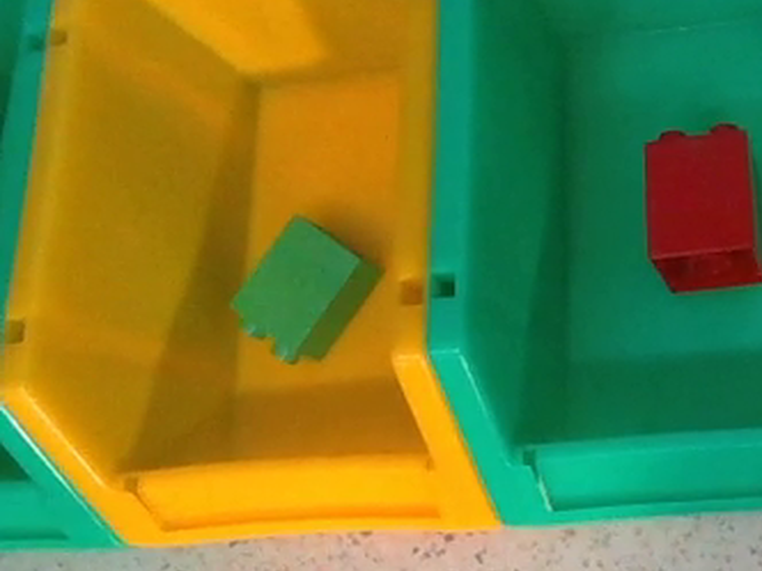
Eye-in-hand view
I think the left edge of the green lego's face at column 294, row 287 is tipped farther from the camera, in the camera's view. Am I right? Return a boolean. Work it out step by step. Normal (right, down, forward): [-0.48, -0.27, -0.84]
Result: True
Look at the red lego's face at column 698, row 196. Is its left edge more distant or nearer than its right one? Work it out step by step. Normal (right, down, forward): [-0.46, -0.31, -0.83]
Result: More distant
